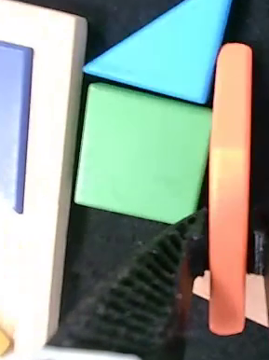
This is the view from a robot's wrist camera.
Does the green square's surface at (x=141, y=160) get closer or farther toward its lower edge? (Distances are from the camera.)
Farther.
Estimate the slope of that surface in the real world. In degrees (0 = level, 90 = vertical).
2°.
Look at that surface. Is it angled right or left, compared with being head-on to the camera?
Left.
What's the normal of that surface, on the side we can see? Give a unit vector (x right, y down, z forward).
[-0.26, 0.31, -0.91]
